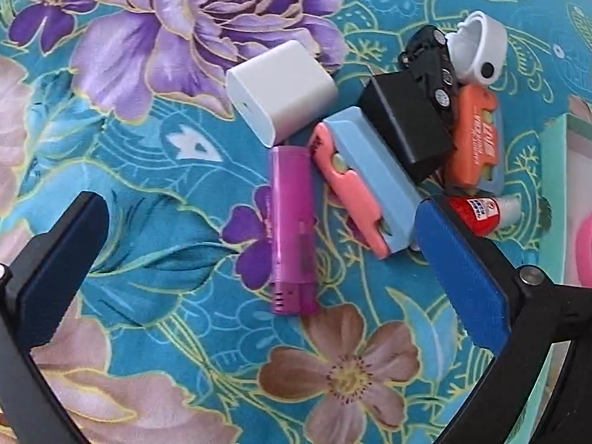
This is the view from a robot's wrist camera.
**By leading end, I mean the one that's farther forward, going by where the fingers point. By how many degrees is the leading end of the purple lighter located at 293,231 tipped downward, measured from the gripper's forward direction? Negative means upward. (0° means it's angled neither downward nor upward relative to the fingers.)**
-39

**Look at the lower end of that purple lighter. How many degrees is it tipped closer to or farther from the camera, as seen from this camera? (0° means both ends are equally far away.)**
Closer by 14 degrees.

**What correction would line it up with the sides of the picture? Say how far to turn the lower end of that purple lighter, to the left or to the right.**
Turn it left by 3 degrees.

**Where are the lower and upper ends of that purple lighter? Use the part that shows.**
296,316 and 289,146

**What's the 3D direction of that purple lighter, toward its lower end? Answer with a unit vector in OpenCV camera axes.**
[0.05, 0.97, -0.25]

